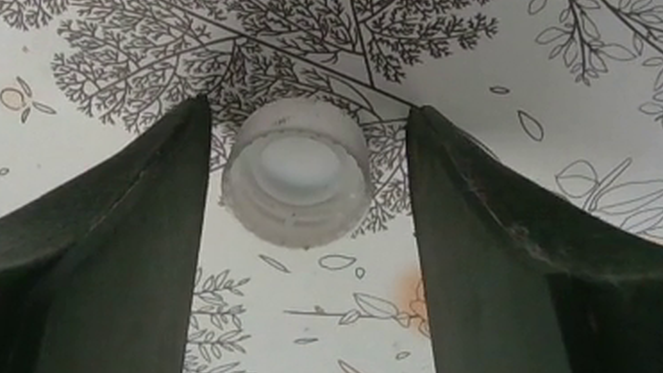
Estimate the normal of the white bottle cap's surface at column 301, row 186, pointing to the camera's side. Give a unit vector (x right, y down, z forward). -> [0.06, 0.60, -0.80]
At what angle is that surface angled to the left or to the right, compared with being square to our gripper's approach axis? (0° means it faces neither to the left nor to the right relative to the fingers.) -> 3° right
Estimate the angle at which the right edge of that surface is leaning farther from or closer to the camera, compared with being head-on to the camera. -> 2° farther
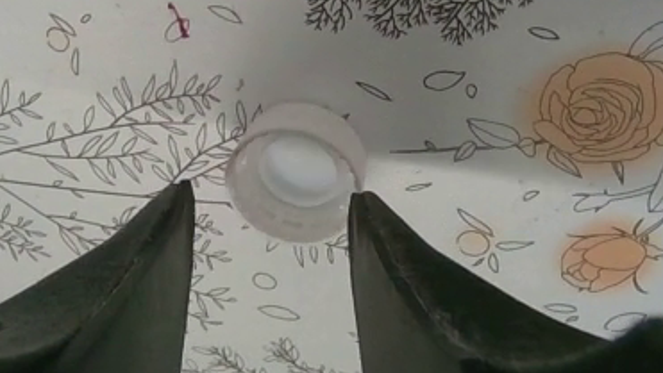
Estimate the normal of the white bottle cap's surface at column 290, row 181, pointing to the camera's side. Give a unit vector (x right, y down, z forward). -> [-0.16, 0.56, -0.82]
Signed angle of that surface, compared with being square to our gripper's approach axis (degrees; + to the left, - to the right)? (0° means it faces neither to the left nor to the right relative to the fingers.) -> 14
